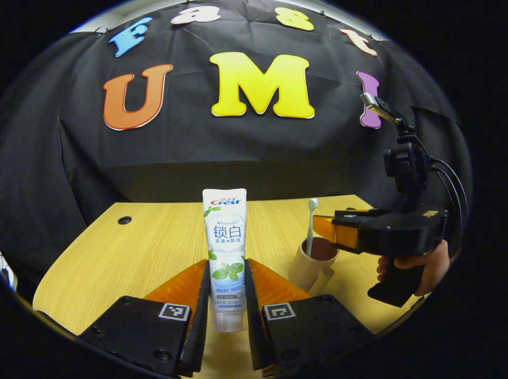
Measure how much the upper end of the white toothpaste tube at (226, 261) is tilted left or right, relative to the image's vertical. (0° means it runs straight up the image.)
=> Left by 2°
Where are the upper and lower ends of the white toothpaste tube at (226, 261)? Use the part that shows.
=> (225, 188) and (229, 332)
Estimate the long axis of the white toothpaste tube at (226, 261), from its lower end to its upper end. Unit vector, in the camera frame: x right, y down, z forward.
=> x=-0.05, y=-0.97, z=0.23
